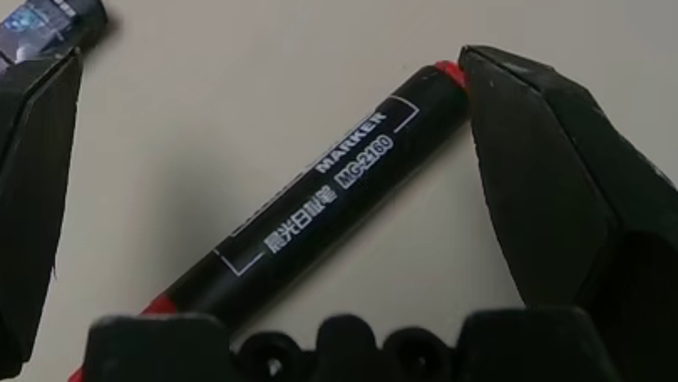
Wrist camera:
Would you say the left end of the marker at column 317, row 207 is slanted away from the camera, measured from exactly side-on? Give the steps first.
Ends: left column 162, row 341; right column 466, row 77
Axis, right to left (right, down, forward): [-0.72, 0.62, -0.30]
Result: No.
